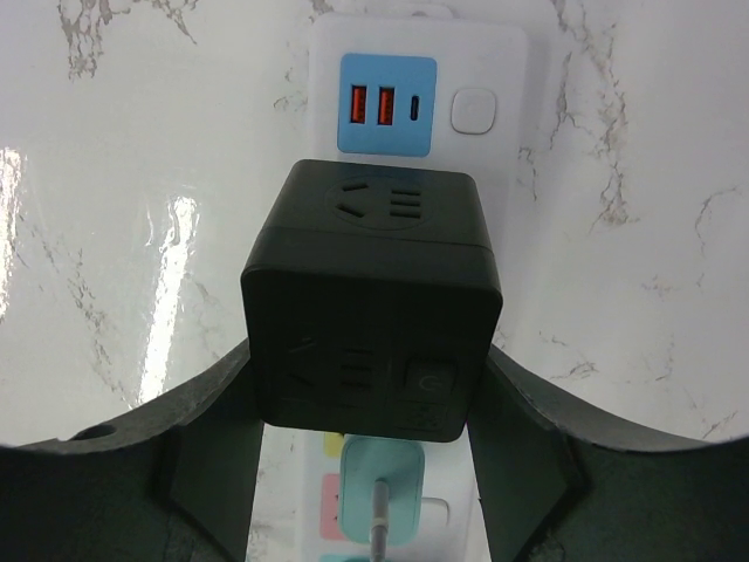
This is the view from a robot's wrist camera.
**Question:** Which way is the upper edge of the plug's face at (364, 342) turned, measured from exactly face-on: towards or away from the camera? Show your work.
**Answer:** Normal (right, down, forward): x=-0.07, y=0.52, z=-0.85
Result: Towards.

